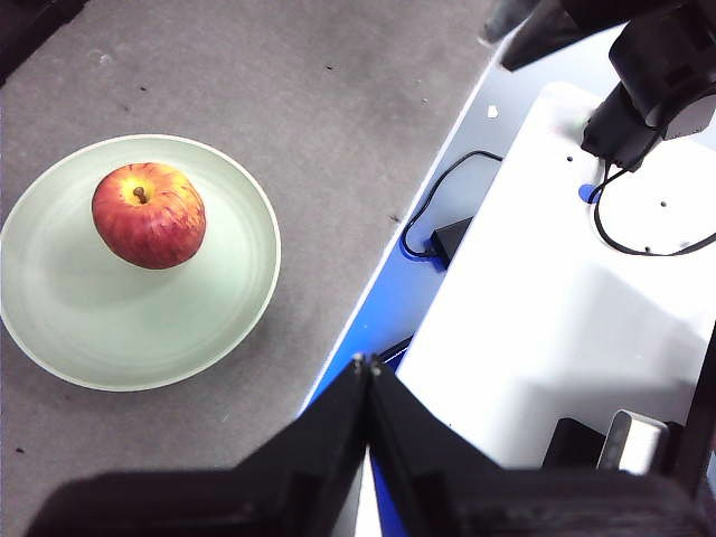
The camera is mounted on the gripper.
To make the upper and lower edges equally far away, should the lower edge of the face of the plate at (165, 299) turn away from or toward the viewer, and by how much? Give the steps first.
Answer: Normal (right, down, forward): x=0.06, y=-0.30, z=-0.95
Result: Turn it 15 degrees away from the viewer
